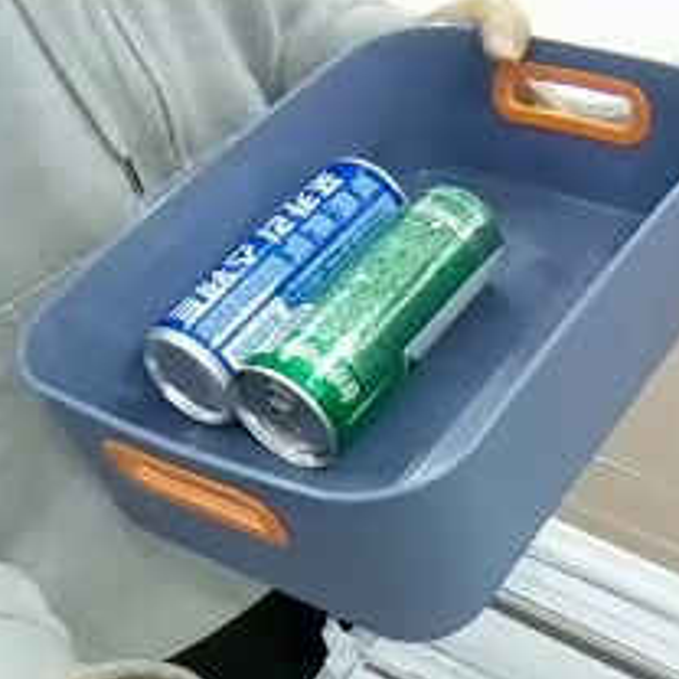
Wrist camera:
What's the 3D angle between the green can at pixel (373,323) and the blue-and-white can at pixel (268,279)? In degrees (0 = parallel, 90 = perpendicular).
2 degrees
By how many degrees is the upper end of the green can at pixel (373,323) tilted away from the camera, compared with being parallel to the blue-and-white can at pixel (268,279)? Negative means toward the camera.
-2
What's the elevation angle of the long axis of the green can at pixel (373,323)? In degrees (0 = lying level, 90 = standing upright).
1 degree
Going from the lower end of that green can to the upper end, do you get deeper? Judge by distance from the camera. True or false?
true
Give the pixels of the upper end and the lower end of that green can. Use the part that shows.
(485,204) and (265,445)
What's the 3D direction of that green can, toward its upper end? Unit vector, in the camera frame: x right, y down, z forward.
x=0.57, y=-0.64, z=0.52
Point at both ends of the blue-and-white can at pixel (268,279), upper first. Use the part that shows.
(382,169) and (160,393)
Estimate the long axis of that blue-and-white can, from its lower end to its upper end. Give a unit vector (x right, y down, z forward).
x=0.55, y=-0.63, z=0.55
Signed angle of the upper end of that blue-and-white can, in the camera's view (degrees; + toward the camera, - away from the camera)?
-34
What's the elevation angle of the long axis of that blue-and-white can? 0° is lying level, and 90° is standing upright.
3 degrees
